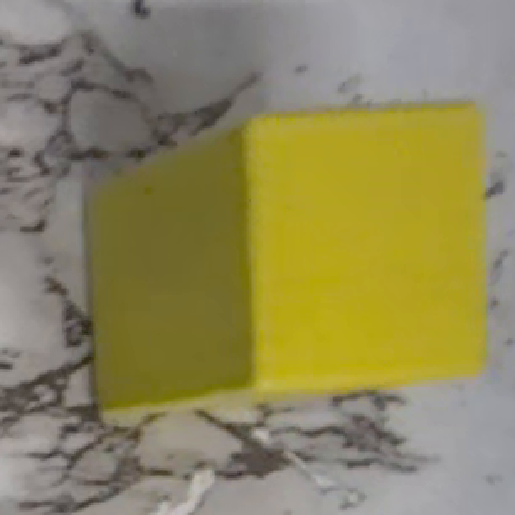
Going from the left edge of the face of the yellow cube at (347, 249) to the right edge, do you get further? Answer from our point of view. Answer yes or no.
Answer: Yes.
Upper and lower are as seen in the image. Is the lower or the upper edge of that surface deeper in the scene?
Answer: The upper edge.
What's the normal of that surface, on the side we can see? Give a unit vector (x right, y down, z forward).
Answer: x=0.64, y=-0.16, z=-0.75
